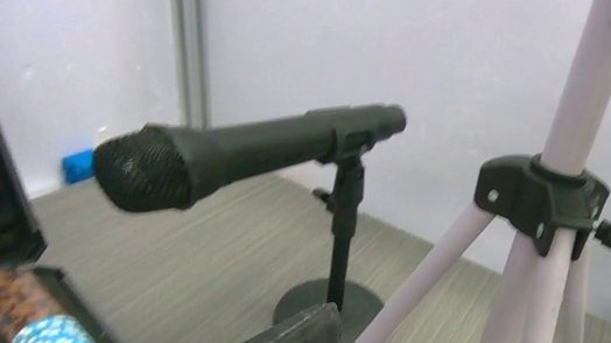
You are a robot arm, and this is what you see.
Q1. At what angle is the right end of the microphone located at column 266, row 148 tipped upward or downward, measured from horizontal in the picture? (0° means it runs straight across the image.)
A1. 12 deg up.

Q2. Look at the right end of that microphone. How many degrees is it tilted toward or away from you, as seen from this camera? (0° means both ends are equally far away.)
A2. 41 deg away.

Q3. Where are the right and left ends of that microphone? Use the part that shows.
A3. column 405, row 118 and column 98, row 185

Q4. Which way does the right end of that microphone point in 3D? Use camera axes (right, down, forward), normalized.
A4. (0.72, -0.23, 0.65)

